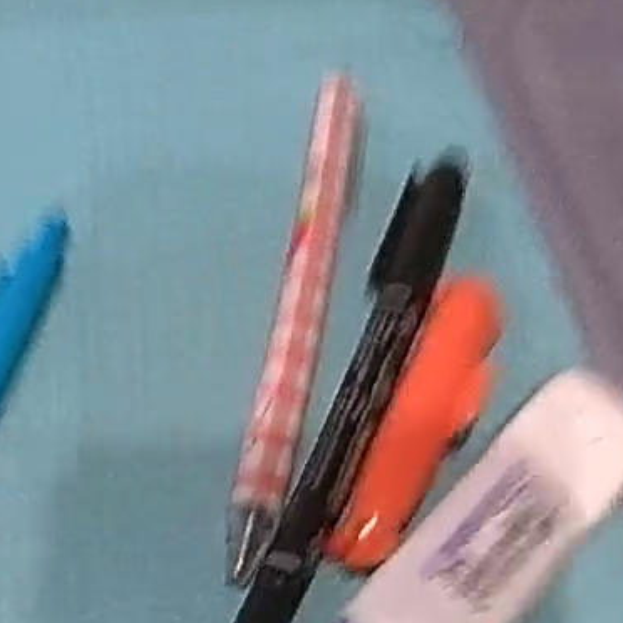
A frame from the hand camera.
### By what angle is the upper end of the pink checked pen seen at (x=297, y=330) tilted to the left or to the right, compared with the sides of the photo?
To the right by 12°

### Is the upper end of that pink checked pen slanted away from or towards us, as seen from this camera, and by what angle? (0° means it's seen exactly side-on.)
Away from us by 40°

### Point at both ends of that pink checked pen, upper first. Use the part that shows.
(x=343, y=74) and (x=236, y=583)

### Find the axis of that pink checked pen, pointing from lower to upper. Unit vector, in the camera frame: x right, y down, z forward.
x=0.16, y=-0.76, z=0.63

